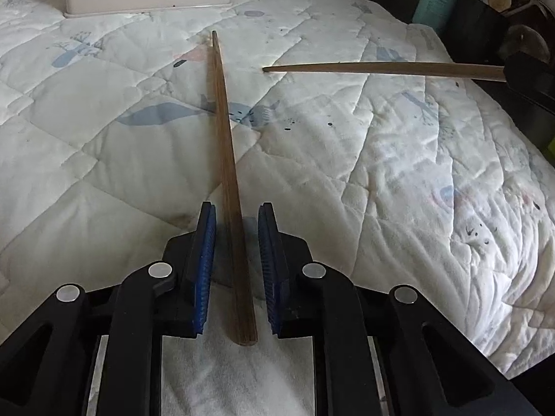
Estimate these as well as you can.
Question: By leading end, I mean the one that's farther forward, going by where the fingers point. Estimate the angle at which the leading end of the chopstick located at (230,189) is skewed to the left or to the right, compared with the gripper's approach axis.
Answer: 7 deg left

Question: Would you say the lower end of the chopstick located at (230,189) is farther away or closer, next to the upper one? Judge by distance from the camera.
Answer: closer

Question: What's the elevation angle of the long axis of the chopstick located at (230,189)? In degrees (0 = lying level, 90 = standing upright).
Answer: 1 deg

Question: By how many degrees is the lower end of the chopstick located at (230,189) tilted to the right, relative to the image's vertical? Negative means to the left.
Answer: 6

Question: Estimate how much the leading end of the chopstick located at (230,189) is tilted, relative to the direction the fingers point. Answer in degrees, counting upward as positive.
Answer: 30

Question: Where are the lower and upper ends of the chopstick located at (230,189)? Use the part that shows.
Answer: (249,345) and (213,30)

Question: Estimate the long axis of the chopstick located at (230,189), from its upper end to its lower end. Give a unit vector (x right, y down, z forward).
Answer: x=0.18, y=0.85, z=-0.49

